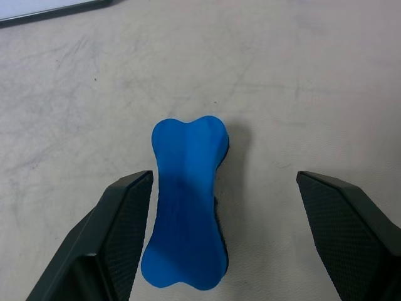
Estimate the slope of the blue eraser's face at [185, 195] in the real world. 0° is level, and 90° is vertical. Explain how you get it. Normal (right, down, forward): [-0.11, -0.38, -0.92]
Up: [-0.10, -0.30, -0.95]
Result: 5°.
